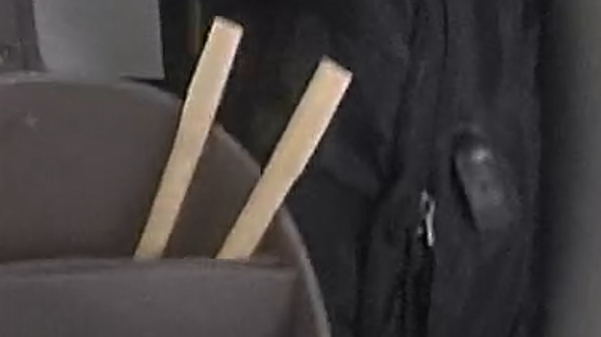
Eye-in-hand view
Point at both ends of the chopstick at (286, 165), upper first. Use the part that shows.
(340, 65) and (228, 264)
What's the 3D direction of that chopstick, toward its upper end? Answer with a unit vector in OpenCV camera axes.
(0.53, -0.81, -0.25)
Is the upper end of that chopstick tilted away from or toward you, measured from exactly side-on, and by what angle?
toward me by 15°
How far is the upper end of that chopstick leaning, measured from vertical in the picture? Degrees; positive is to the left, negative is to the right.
-29
